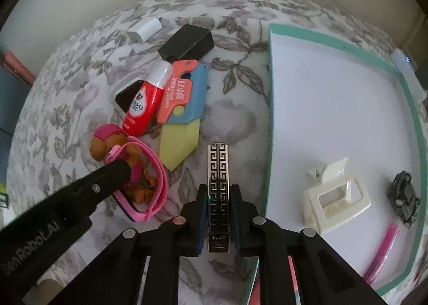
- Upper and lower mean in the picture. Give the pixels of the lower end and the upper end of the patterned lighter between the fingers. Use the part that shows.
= <218, 252> and <217, 143>
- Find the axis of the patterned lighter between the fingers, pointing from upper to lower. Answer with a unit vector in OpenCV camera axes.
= x=0.00, y=0.98, z=-0.21
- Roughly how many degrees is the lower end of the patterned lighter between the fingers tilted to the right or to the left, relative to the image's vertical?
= 0 degrees
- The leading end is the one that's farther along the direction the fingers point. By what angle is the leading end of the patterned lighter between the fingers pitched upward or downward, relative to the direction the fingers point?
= 61 degrees up
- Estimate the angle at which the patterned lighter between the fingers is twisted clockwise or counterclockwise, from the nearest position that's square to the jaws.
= 1 degree CCW
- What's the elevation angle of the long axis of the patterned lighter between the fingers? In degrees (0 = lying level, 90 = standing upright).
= 1 degree
